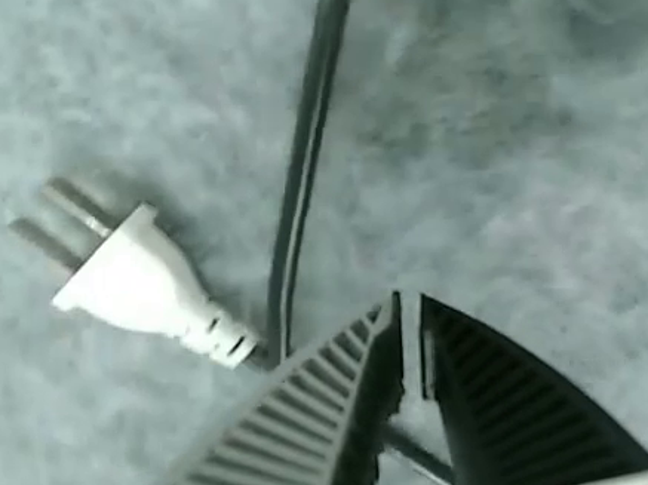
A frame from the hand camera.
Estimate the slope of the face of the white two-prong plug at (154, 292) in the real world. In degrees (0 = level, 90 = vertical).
4°

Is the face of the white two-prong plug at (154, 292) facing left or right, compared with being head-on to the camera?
left

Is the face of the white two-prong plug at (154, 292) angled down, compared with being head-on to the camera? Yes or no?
yes

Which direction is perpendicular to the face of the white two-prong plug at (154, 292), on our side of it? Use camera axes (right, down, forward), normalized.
[-0.11, 0.45, -0.88]

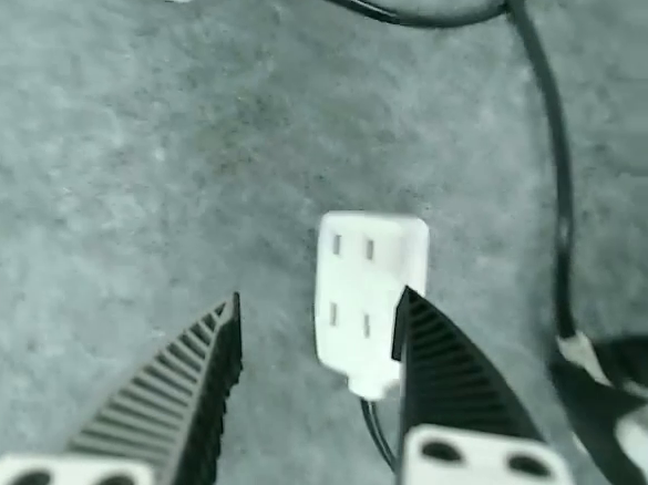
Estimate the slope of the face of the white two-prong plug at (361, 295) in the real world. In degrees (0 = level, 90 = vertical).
37°

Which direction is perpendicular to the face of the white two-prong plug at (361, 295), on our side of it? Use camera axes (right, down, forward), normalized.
[-0.45, 0.08, -0.89]

